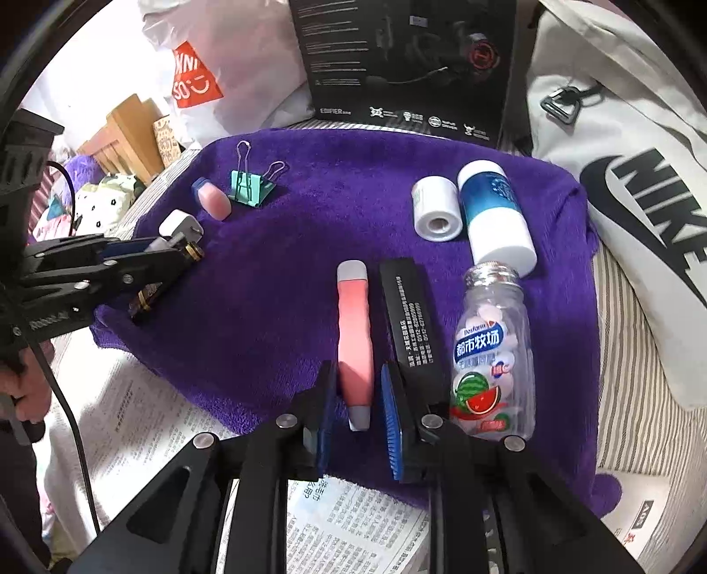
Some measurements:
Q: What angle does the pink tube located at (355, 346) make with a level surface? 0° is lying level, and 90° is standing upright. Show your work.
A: Ends: upper (351, 260); lower (359, 431)
Axis, lower to upper (right, down, forward): x=-0.04, y=-0.87, z=0.50
Up: x=-0.16, y=-0.48, z=-0.86
Result: 0°
